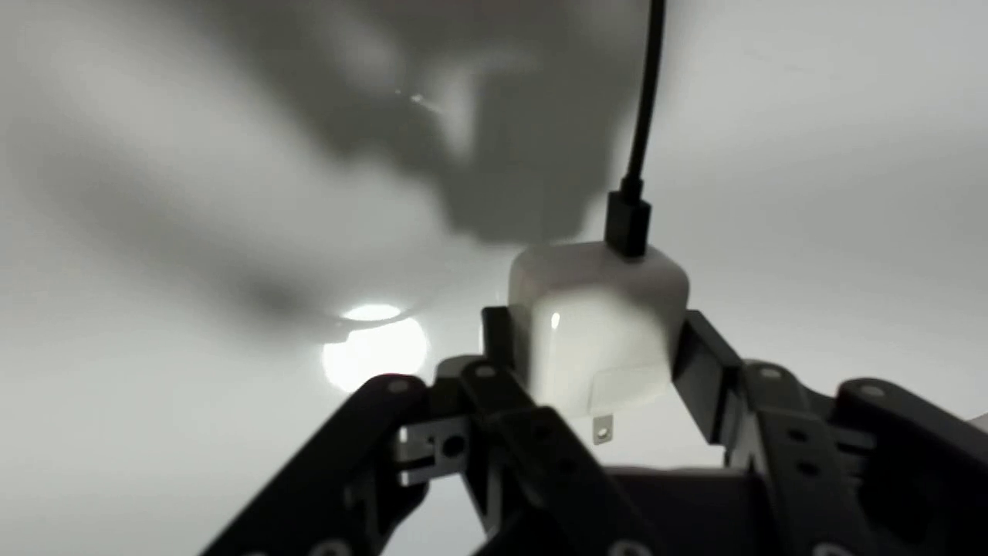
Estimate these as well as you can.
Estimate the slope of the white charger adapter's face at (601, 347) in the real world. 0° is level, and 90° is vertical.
7 degrees.

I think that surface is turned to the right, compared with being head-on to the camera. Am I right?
Yes.

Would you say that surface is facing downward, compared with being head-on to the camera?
Yes.

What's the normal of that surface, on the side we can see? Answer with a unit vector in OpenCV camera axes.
(0.31, 0.27, -0.91)

